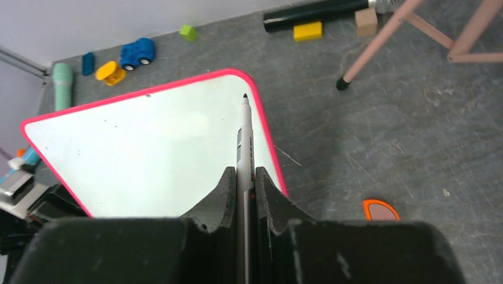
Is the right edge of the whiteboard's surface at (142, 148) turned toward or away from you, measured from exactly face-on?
Toward me
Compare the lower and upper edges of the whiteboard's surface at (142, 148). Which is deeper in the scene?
The lower edge
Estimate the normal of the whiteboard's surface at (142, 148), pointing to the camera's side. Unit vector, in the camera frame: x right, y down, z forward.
[-0.16, 0.59, -0.79]
